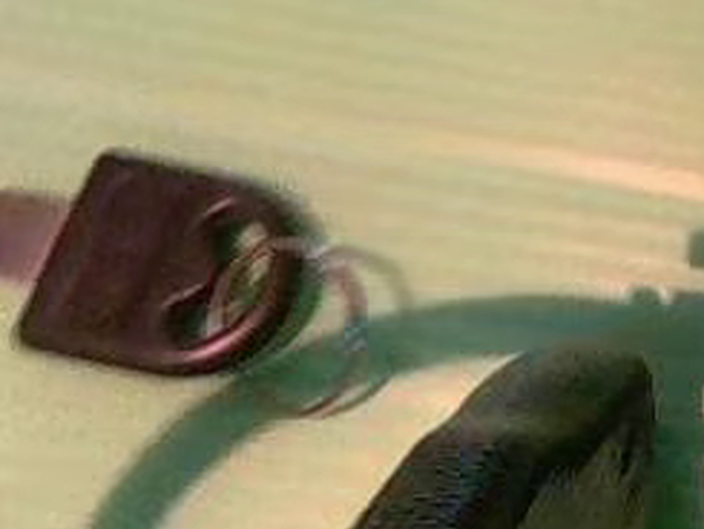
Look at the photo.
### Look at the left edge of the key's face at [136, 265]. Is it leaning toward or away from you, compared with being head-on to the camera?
away from me

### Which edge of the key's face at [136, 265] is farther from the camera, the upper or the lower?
the upper edge

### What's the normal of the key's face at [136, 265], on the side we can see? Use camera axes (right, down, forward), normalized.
(-0.32, -0.37, -0.87)

